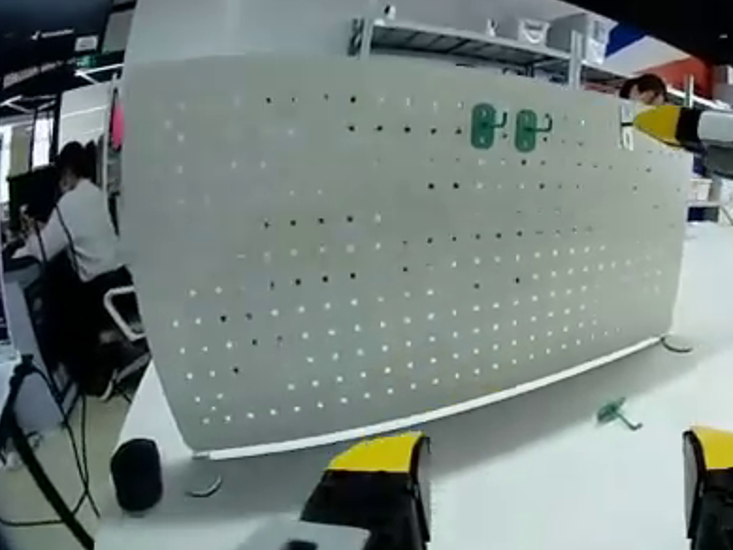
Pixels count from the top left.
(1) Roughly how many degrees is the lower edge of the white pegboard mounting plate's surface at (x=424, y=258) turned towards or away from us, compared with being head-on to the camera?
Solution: 15 degrees away
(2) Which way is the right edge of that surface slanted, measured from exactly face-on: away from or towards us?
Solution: Away
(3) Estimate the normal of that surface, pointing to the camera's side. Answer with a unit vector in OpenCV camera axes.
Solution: [0.20, 0.28, -0.94]
